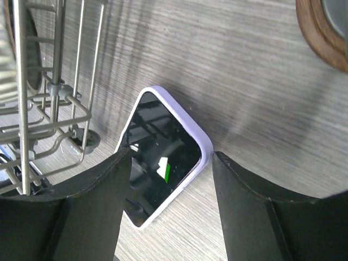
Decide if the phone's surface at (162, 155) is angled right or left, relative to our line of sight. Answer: left
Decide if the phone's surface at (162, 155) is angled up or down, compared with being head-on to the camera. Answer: down
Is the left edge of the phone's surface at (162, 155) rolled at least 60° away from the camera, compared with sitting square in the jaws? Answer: no
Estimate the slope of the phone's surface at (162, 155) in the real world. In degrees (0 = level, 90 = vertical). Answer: 3°
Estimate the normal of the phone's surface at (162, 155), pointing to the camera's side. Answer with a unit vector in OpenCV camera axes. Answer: [-0.63, 0.20, -0.75]
